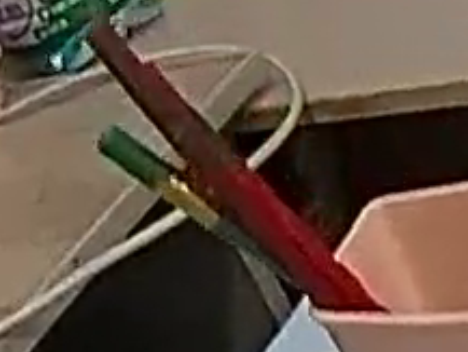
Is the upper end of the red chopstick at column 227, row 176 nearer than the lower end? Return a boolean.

true

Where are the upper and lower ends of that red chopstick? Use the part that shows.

column 92, row 25 and column 366, row 323

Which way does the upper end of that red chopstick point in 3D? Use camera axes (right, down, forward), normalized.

(-0.65, -0.69, -0.33)

